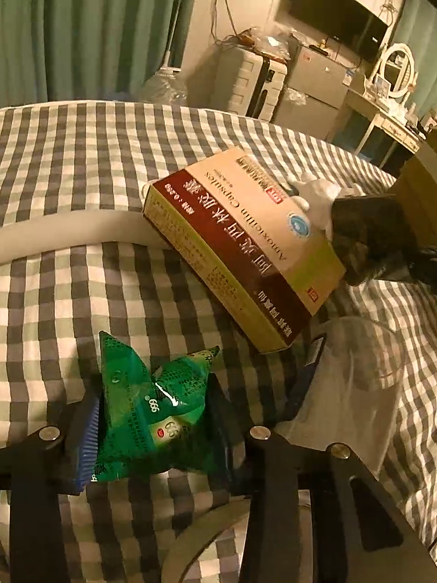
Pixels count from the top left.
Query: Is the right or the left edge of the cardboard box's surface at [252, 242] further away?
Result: right
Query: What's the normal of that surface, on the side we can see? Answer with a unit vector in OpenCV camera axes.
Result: (0.36, -0.30, -0.88)
